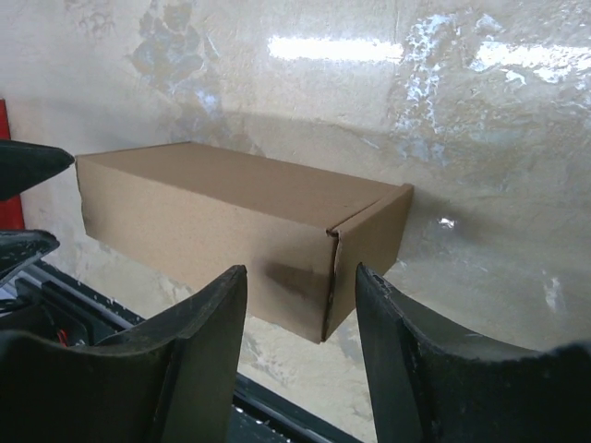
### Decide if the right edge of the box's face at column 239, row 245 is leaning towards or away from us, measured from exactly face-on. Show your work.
Normal (right, down, forward): [-0.54, 0.24, -0.81]
Result: towards us

